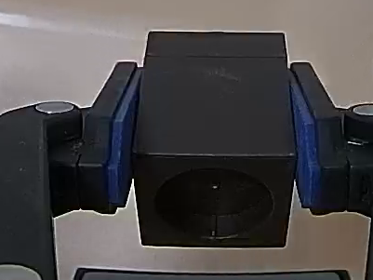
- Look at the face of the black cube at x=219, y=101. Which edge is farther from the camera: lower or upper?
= the upper edge
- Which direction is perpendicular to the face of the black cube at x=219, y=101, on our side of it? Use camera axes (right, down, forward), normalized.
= x=-0.02, y=-0.71, z=-0.70
